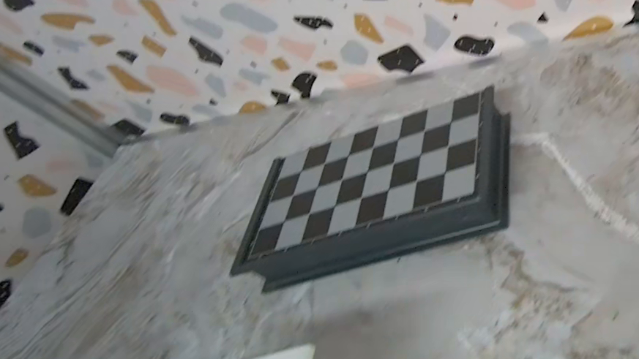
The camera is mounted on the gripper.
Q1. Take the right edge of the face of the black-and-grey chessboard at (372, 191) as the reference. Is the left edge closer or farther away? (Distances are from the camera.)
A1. Farther away

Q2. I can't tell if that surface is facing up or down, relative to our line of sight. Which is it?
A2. Up

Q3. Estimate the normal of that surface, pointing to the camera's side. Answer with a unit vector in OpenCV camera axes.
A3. [-0.64, -0.56, -0.53]

